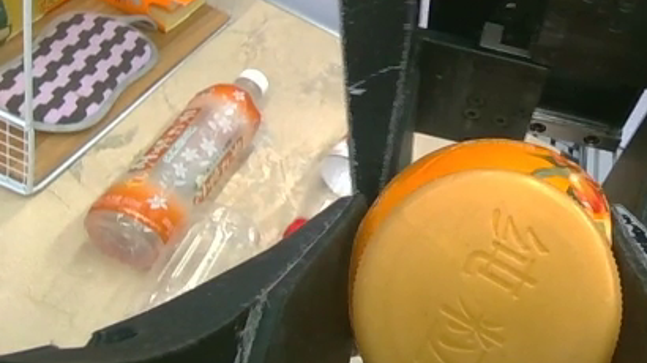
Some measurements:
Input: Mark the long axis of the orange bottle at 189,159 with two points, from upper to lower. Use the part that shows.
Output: 263,74 and 107,253
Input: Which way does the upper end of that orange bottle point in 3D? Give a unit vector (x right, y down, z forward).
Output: x=0.37, y=-0.66, z=0.65
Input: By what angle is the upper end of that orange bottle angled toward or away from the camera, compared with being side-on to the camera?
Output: 38° away
